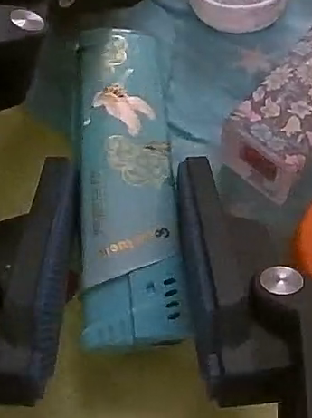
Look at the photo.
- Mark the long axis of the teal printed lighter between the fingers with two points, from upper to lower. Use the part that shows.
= (119, 29) and (135, 349)
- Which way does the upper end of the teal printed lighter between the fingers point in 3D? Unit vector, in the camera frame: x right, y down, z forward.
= x=-0.07, y=-0.89, z=0.45
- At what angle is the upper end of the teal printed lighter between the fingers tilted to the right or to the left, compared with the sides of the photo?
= to the left by 3°
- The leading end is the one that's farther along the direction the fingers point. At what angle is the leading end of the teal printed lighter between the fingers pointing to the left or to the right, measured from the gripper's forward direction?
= to the left by 3°
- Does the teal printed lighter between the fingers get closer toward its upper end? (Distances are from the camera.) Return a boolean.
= false
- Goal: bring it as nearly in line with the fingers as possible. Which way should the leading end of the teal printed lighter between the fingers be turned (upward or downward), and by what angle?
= turn it downward by 30°
